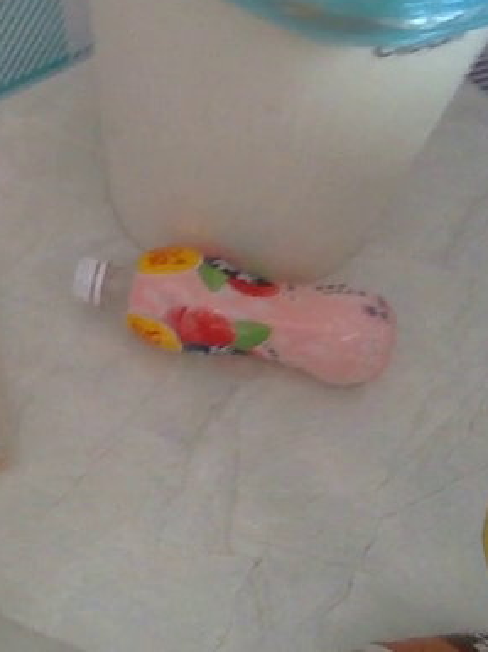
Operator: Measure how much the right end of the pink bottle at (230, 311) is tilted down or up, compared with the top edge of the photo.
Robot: 14 degrees down
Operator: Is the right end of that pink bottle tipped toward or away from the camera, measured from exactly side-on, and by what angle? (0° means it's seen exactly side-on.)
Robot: 3 degrees away
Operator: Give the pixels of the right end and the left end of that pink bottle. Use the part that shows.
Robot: (392, 350) and (76, 274)
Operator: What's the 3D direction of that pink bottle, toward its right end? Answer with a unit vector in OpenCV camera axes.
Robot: [0.97, 0.23, 0.07]
